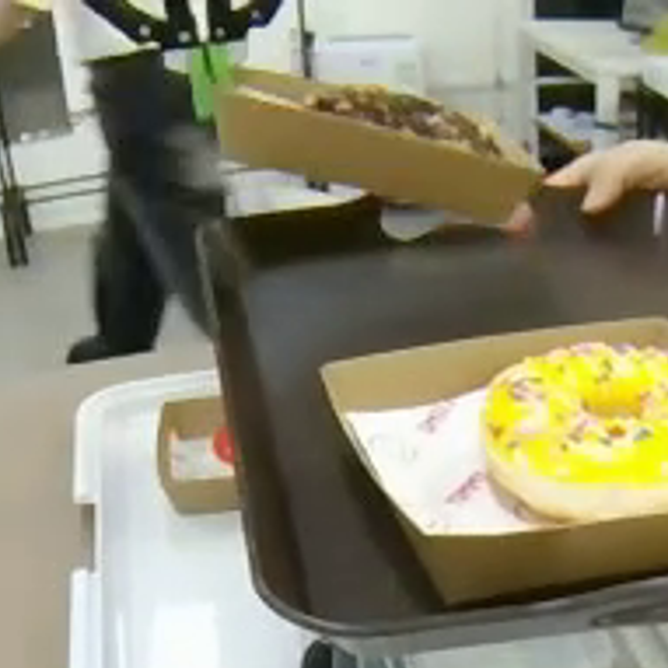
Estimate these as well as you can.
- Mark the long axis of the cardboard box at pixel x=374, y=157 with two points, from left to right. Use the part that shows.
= x=214, y=116 and x=532, y=206
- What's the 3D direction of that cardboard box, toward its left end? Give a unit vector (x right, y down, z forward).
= [-0.95, -0.24, -0.21]
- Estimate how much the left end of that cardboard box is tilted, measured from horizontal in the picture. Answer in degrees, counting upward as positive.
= 16
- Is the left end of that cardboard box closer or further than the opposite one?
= Closer
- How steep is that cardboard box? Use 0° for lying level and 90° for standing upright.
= 26°
